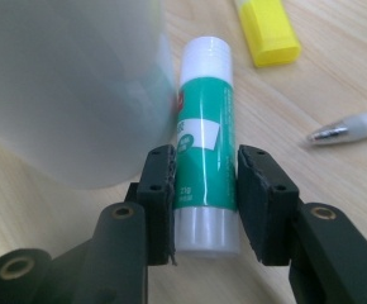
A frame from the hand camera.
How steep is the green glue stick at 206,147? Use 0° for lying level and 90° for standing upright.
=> 1°
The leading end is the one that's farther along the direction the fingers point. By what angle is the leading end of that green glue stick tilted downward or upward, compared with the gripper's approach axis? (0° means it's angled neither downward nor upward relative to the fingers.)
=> upward by 47°
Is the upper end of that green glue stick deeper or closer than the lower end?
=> deeper
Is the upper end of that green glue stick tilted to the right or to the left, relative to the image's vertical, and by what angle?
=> to the left by 1°
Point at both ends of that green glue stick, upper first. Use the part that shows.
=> 204,37 and 208,256
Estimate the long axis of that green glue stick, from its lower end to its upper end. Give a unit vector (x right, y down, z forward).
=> x=0.02, y=-0.90, z=0.43
